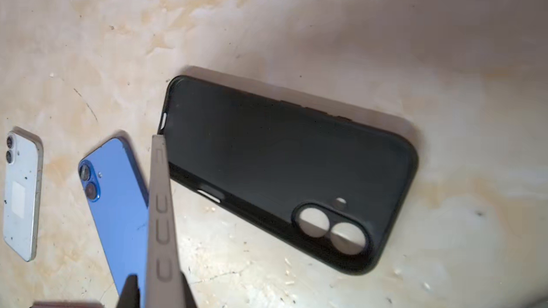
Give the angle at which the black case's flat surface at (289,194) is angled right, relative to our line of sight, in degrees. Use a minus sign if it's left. -14
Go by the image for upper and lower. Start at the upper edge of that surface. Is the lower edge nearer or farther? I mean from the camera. Farther
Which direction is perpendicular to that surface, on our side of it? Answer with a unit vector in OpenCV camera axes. (-0.26, 0.21, -0.94)
